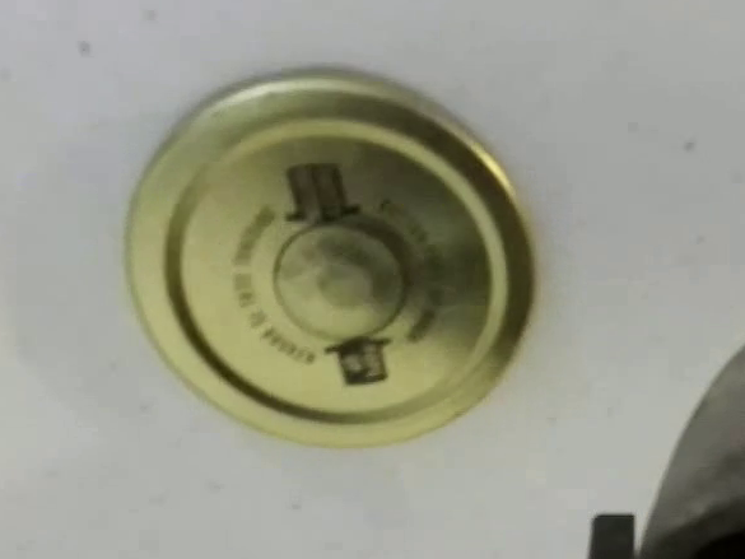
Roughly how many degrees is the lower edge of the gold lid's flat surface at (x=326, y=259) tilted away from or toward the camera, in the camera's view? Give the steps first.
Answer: Normal (right, down, forward): (0.00, 0.37, -0.93)
Result: 21° away
